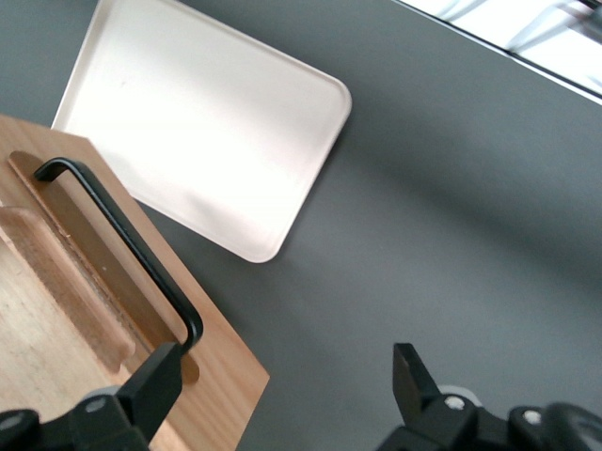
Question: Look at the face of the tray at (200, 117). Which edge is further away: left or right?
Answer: Left

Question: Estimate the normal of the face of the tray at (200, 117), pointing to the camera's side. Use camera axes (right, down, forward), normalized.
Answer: [-0.14, 0.08, -0.99]

